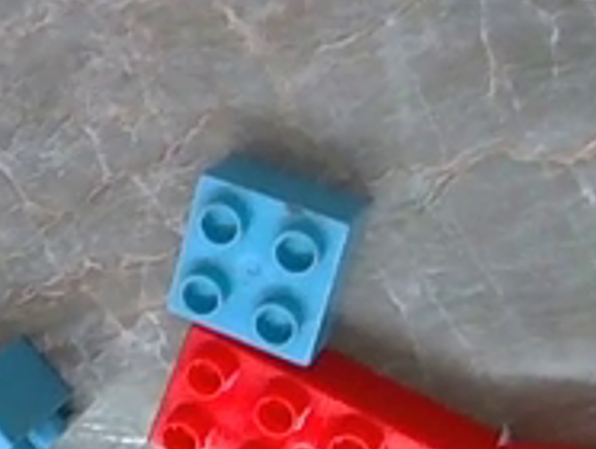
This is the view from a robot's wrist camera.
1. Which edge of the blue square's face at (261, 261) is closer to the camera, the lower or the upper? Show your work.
Normal (right, down, forward): [-0.27, 0.24, -0.93]
Result: upper
